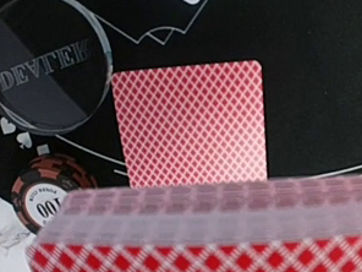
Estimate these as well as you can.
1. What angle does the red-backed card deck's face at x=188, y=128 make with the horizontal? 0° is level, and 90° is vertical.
1°.
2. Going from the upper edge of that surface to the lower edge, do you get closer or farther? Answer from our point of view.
Farther.
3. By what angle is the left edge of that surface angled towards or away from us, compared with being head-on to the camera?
Away from us by 4°.
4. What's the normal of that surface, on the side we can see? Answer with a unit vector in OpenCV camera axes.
x=-0.08, y=0.40, z=-0.91
